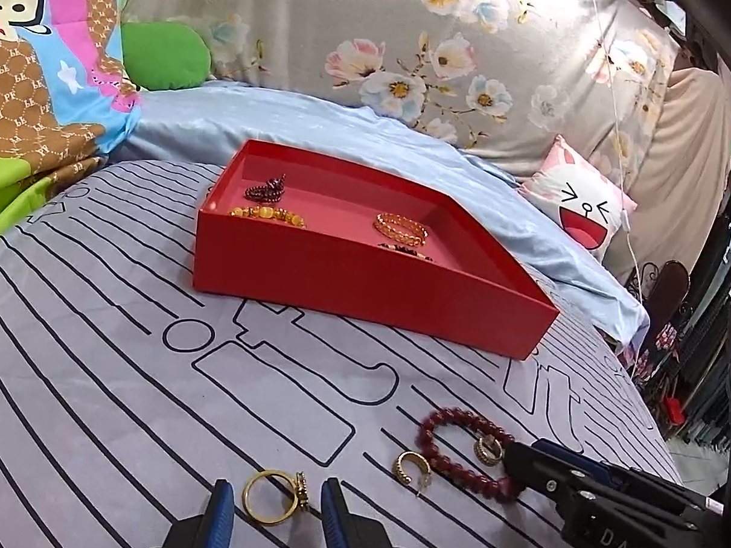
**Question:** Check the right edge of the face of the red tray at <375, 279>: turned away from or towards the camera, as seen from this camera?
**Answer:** away

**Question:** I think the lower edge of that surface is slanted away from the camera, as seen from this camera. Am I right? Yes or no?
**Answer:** yes

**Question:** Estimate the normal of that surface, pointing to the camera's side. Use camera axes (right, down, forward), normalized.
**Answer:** [0.15, 0.53, -0.83]

